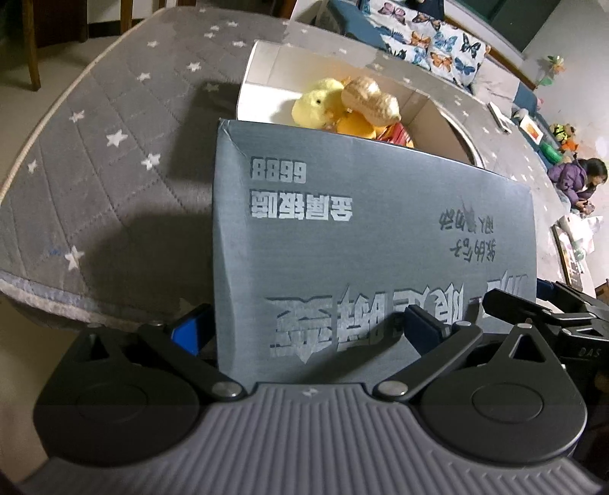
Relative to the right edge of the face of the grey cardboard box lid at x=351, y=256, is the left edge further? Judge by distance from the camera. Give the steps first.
Normal (right, down, forward): (0.32, -0.02, -0.95)
Result: no
